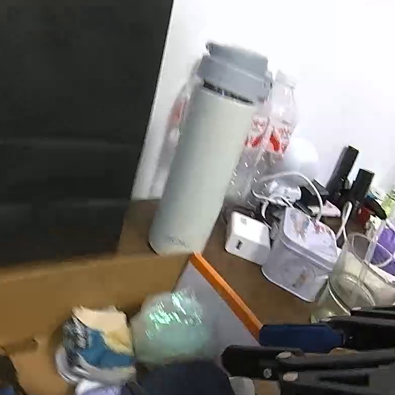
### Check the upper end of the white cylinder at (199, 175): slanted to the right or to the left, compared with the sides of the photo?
right

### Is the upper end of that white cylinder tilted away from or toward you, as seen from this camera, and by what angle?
22 deg toward

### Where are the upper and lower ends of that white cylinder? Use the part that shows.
(225, 92) and (170, 258)

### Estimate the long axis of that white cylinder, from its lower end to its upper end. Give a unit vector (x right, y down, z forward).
x=0.32, y=-0.86, z=-0.40

